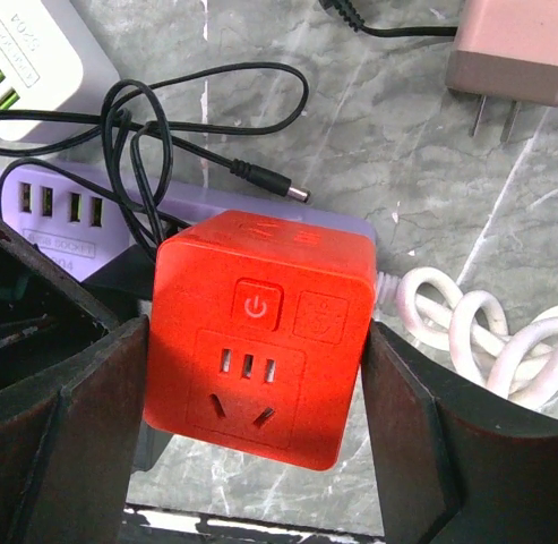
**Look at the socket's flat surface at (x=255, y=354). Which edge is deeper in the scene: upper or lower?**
The lower edge.

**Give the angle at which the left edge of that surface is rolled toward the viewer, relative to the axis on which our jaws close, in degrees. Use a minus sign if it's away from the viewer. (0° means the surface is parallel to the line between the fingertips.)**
-9

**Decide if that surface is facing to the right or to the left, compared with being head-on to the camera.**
To the left.

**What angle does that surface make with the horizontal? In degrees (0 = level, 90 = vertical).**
1 degree.

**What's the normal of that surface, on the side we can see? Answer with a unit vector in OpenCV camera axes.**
[-0.17, 0.22, -0.96]

